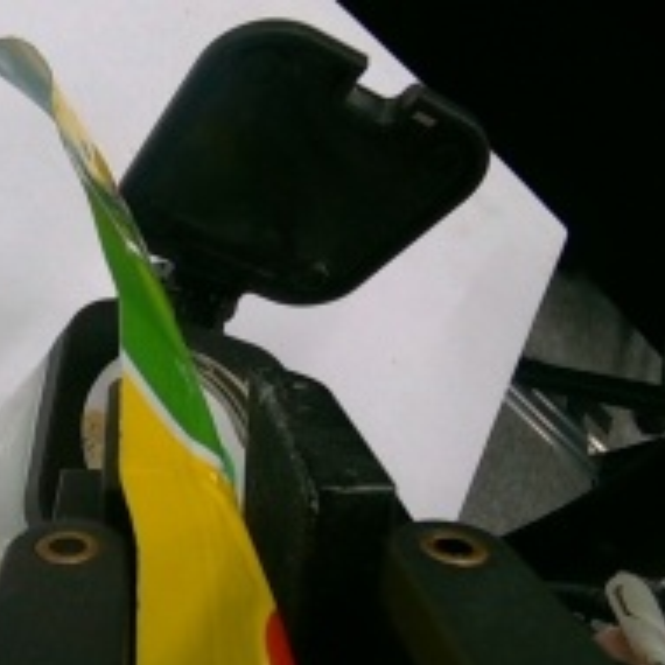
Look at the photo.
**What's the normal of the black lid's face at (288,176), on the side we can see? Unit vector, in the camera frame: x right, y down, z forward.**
[0.05, 0.81, -0.58]

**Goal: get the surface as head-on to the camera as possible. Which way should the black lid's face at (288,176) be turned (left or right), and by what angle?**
Turn it 2° left

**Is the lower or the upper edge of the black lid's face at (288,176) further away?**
Lower

